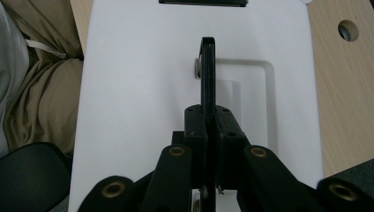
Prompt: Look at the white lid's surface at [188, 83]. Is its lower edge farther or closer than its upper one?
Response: Closer.

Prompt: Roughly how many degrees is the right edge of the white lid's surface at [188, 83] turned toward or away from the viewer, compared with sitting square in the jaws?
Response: 2° away.

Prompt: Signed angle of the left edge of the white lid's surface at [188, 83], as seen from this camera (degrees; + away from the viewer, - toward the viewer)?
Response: -3

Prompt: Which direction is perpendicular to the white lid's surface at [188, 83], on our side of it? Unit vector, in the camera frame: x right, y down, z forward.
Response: x=0.05, y=-0.10, z=-0.99

